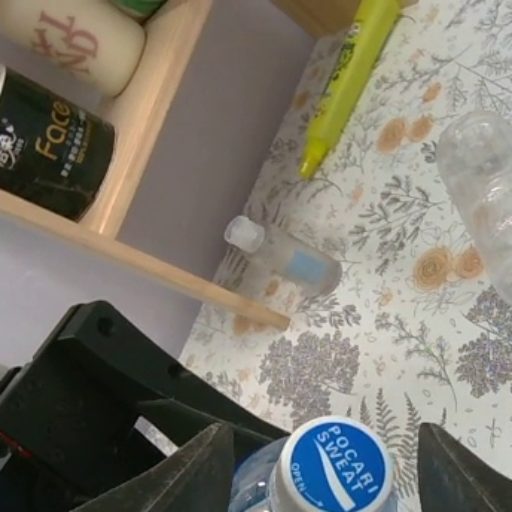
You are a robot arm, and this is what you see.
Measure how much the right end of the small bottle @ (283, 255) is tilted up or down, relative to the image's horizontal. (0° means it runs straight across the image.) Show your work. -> Ends: right (337, 284); left (227, 225)
Result: 28 degrees down.
